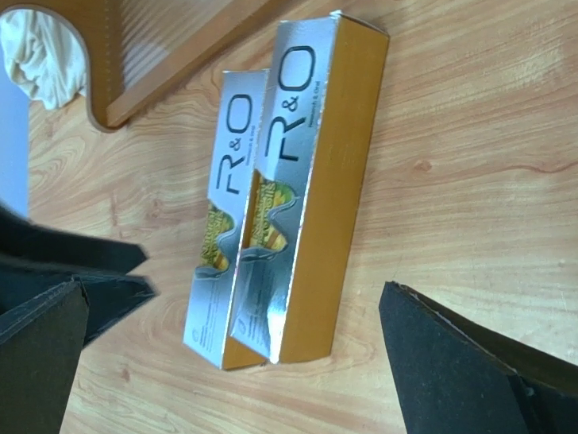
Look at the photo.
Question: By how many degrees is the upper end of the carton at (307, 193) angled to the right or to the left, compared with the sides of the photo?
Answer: right by 8 degrees

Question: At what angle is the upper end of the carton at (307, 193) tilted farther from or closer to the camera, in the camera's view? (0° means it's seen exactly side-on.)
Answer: closer by 4 degrees

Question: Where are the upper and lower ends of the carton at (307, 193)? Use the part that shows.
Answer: (331, 11) and (284, 364)

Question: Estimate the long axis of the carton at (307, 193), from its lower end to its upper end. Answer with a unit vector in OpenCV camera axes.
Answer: [0.13, -0.99, -0.11]

